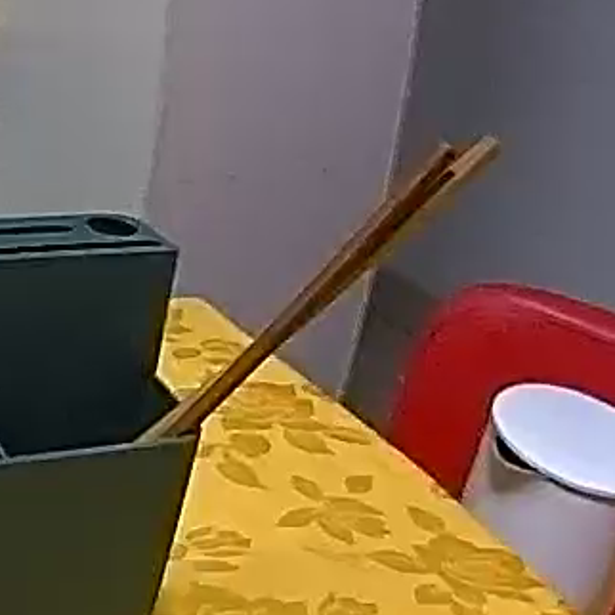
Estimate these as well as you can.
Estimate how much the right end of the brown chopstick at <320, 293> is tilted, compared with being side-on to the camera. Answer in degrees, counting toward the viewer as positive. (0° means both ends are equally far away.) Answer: 6
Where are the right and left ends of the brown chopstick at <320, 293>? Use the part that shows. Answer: <487, 128> and <145, 453>
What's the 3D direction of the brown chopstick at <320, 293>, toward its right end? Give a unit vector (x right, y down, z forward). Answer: x=0.74, y=-0.66, z=-0.11
